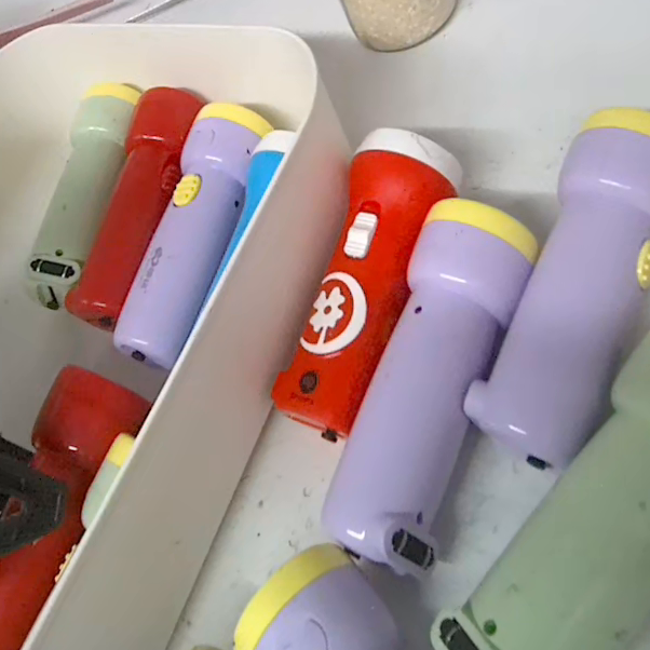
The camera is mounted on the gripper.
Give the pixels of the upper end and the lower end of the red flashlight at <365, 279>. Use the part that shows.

<414, 133> and <314, 432>

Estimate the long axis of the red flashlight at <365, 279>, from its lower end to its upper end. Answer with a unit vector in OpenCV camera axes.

x=0.35, y=-0.92, z=0.18

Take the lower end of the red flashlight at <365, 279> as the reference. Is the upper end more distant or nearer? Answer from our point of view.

More distant.

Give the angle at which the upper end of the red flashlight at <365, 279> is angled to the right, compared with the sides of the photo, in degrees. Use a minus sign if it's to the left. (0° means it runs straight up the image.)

19

